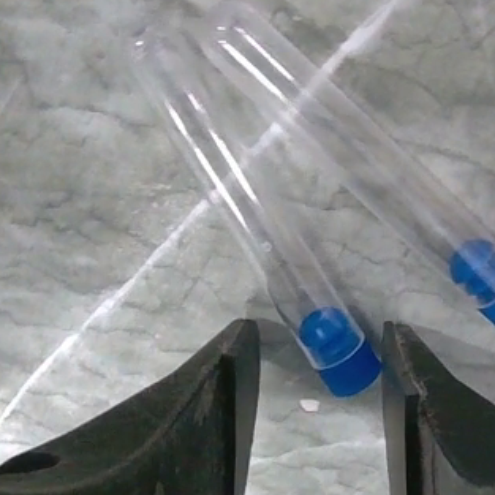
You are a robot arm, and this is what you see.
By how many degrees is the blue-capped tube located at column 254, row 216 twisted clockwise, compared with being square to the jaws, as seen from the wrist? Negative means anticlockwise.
-34

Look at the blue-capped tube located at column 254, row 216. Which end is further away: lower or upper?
the lower end

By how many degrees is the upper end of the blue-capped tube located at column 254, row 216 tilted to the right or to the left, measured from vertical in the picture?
33° to the left

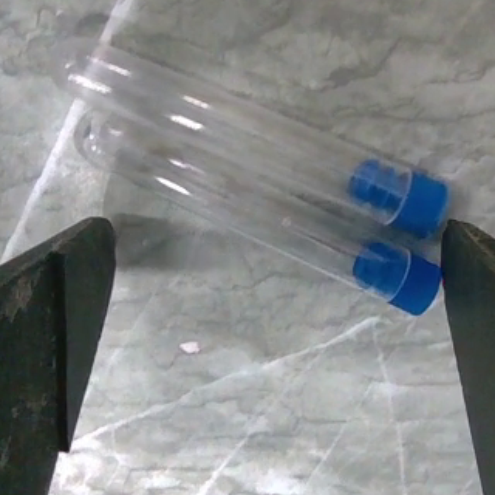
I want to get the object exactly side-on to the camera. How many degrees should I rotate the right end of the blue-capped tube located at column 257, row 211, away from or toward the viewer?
turn it 7° toward the viewer

